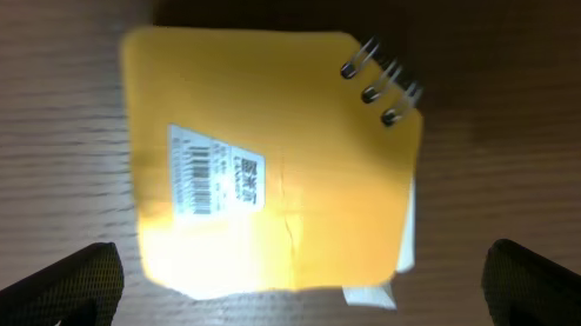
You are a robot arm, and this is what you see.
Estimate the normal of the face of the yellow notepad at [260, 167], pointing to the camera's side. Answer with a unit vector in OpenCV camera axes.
[0.02, 0.39, -0.92]
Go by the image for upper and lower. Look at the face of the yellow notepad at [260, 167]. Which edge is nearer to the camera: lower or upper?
upper
